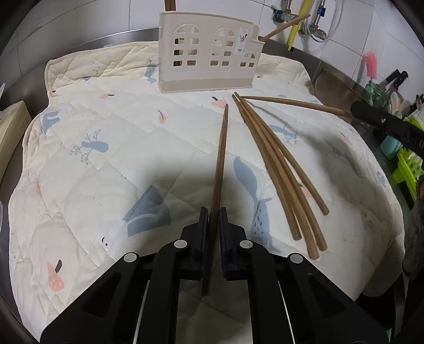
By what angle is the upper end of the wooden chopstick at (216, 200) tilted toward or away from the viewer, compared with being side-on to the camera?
41 deg away

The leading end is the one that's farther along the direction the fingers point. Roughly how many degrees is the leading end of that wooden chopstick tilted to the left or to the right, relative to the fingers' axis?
8 deg right

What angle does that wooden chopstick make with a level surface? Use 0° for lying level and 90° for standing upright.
0 deg

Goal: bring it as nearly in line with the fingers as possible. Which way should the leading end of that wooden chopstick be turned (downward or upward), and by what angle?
Turn it 37 deg down

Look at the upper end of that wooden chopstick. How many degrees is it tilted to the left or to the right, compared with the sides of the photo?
6 deg right

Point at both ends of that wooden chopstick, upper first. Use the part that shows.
(226, 104) and (205, 295)

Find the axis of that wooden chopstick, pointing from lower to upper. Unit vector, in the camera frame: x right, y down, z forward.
x=0.11, y=-0.79, z=0.61

